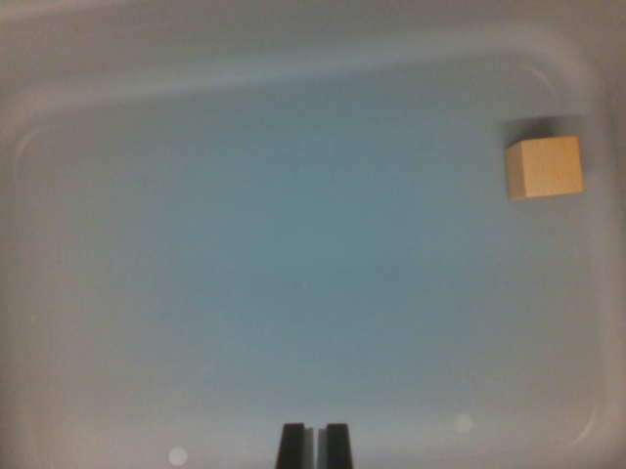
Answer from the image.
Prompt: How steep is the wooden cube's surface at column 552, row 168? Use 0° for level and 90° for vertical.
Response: 1 degree

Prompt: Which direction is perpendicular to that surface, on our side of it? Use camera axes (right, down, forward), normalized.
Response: [-0.03, 0.00, -1.00]

